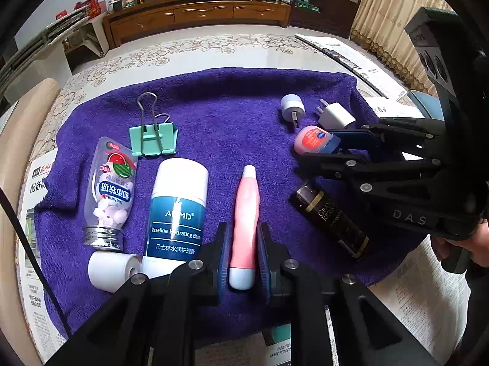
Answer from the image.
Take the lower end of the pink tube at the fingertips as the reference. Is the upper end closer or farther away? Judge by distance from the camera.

farther away

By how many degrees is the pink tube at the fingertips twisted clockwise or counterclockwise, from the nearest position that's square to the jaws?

CW by 6 deg

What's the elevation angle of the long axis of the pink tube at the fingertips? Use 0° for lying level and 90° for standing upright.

1 deg

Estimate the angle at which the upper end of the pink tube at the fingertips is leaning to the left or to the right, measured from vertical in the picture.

right by 4 deg

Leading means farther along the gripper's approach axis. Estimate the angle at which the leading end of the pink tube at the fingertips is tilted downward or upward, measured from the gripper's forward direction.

up by 47 deg

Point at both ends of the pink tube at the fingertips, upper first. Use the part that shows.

(249, 165) and (240, 290)

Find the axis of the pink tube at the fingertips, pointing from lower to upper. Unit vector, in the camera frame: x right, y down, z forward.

[0.07, -0.89, 0.45]

